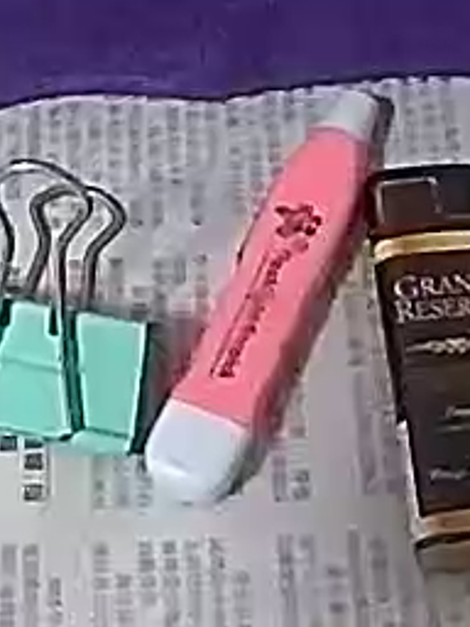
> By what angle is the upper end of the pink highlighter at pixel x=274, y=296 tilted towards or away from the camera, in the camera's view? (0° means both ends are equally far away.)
25 degrees away
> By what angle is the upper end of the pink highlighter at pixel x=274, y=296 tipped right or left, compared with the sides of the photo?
23 degrees right
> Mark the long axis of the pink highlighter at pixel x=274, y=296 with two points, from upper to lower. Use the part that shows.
x=360, y=88 and x=184, y=501
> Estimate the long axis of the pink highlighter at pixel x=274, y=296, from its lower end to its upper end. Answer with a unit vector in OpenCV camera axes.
(0.36, -0.85, 0.39)
